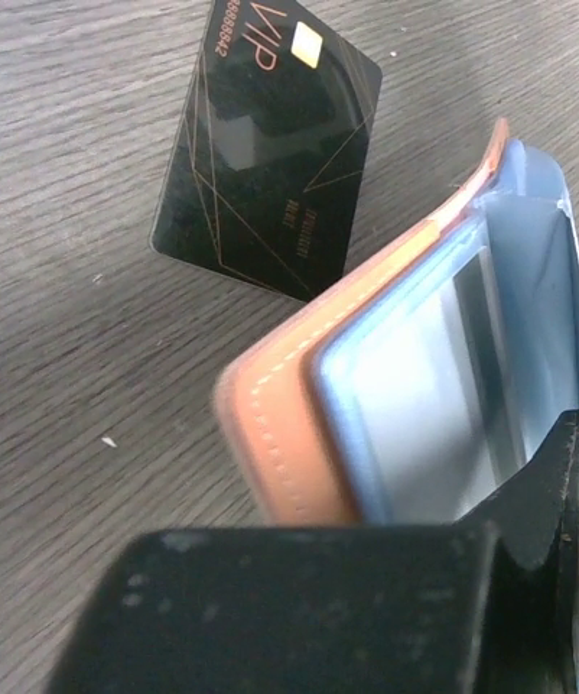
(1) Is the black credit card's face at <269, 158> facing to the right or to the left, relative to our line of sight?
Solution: right
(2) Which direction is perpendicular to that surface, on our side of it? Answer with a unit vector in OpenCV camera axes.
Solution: x=0.56, y=-0.01, z=-0.83
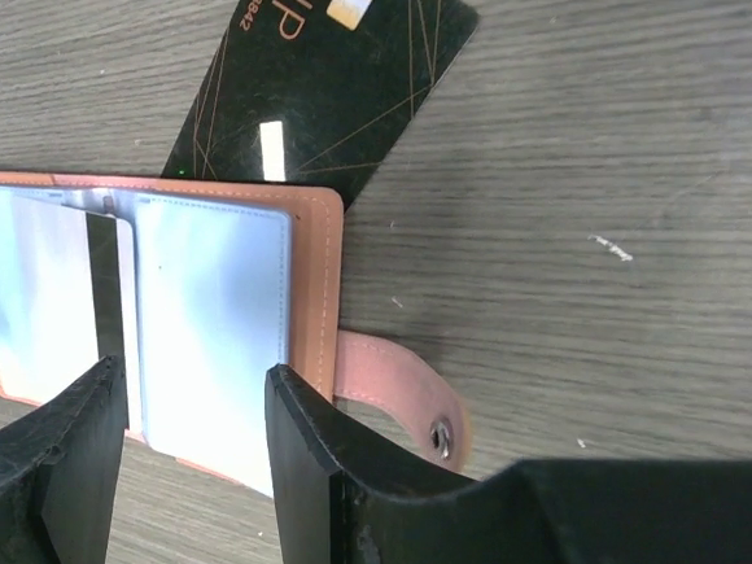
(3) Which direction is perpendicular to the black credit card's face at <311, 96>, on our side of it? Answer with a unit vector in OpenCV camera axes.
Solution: x=-0.25, y=0.32, z=-0.91
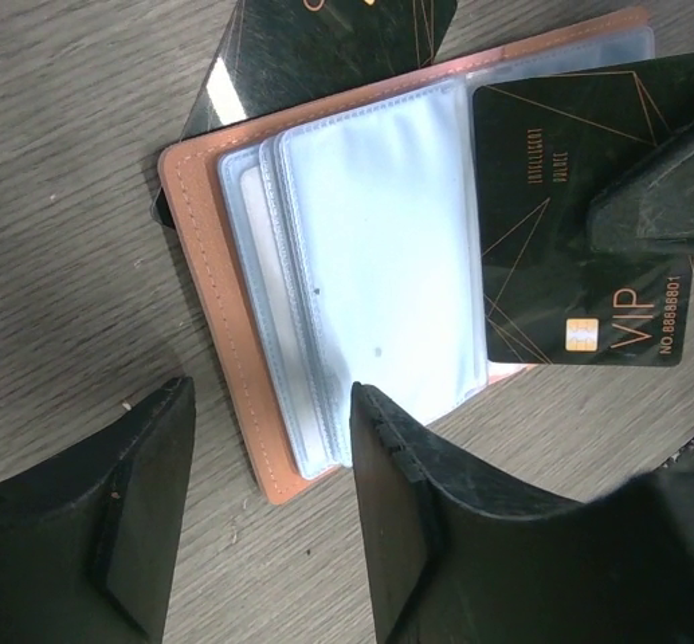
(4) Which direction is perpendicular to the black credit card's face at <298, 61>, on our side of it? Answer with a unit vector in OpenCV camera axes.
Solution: x=0.53, y=0.28, z=-0.80
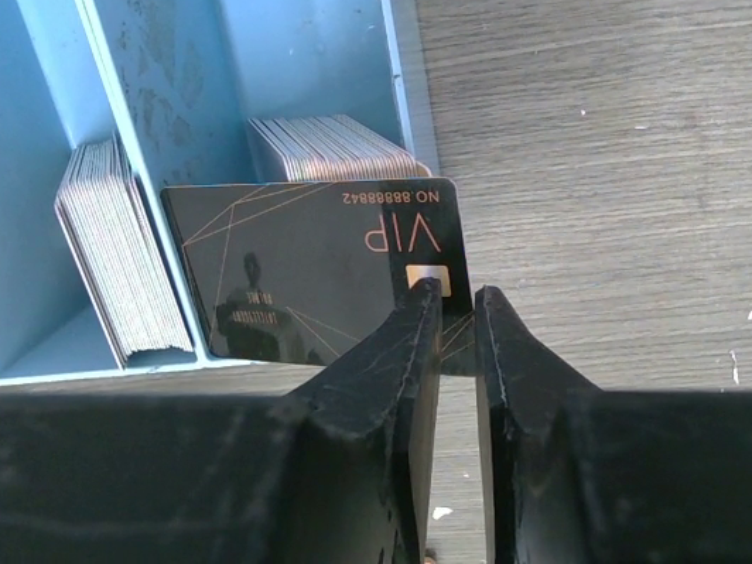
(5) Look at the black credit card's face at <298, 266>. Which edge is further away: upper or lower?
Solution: lower
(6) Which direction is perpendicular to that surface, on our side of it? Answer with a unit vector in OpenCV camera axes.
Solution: x=-0.45, y=0.39, z=-0.80
